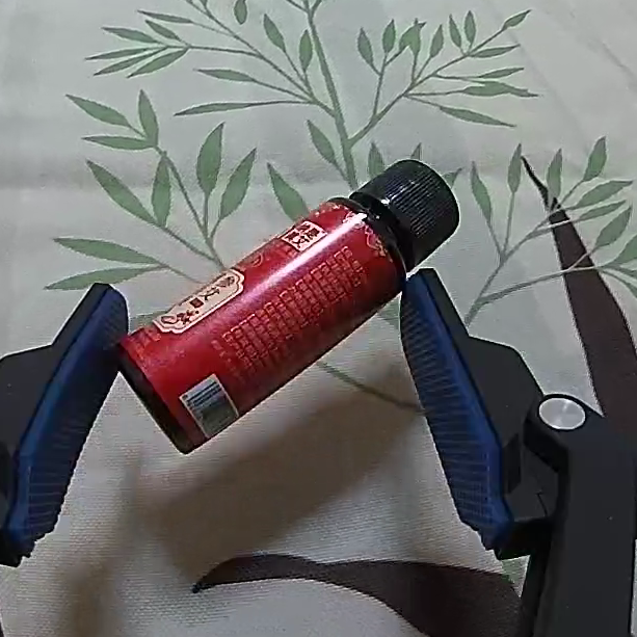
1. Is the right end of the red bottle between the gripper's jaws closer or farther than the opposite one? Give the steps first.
Ends: right (445, 180); left (145, 406)
Axis, left to right (right, down, forward): (0.75, -0.59, 0.31)
Result: Farther.
